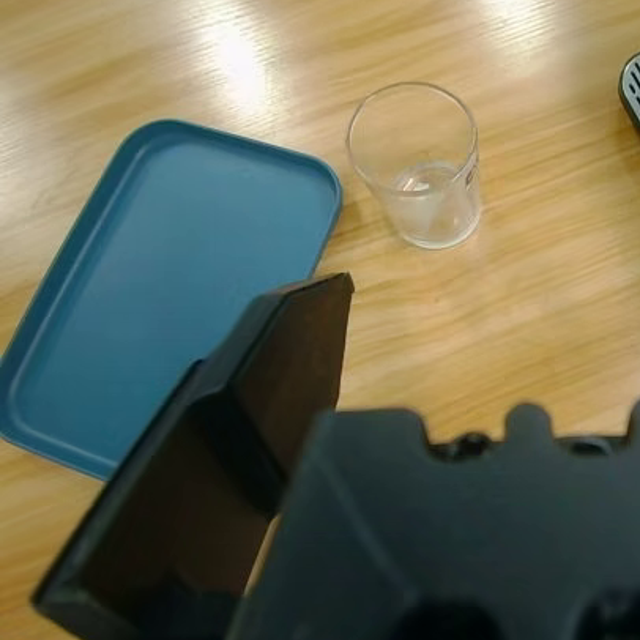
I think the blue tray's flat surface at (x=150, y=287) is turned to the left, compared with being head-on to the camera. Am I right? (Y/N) Y
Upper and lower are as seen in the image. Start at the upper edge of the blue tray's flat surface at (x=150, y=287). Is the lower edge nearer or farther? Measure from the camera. Nearer
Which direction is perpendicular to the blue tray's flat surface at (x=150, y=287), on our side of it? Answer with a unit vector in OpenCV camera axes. x=-0.36, y=-0.24, z=-0.90
